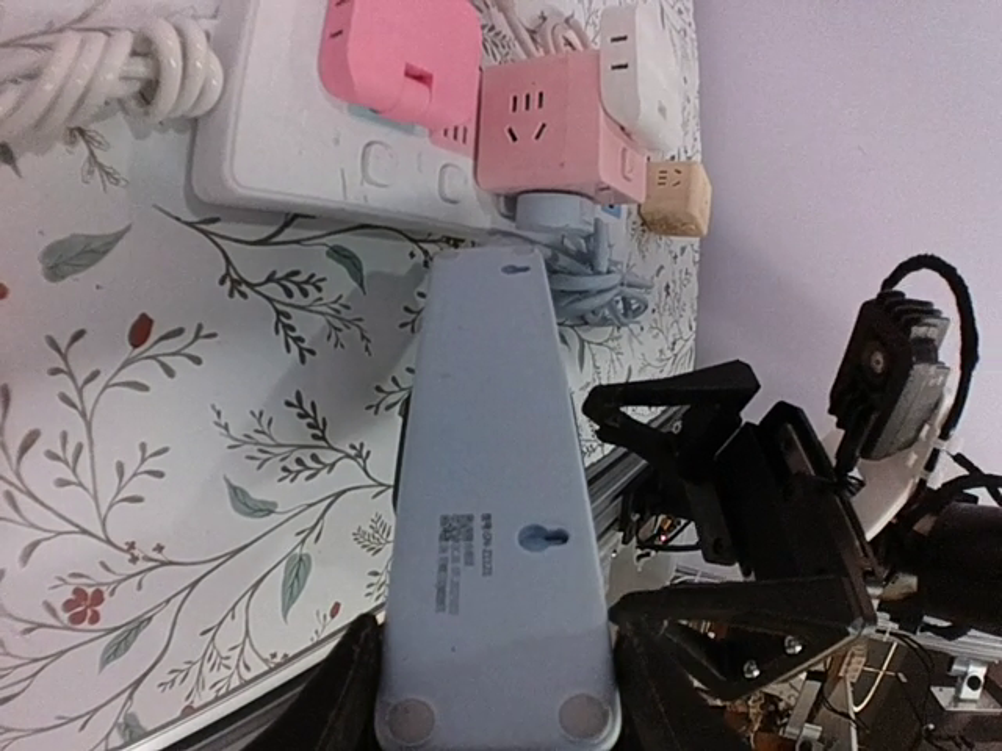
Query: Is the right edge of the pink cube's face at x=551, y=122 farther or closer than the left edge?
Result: Closer.
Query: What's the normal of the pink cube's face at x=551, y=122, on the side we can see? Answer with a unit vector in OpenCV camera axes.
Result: x=-0.54, y=0.13, z=-0.83
